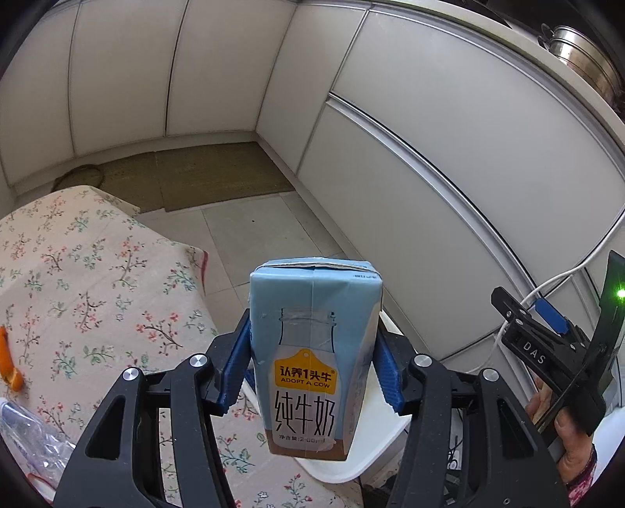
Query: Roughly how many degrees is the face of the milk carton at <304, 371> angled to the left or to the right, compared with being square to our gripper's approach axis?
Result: Left by 6°.
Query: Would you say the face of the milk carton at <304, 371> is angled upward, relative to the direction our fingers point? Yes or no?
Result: Yes.
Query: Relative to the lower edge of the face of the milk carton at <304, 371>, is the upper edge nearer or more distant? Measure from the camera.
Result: Nearer.
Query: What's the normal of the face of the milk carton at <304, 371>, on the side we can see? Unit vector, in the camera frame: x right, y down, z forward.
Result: x=-0.10, y=0.08, z=-0.99
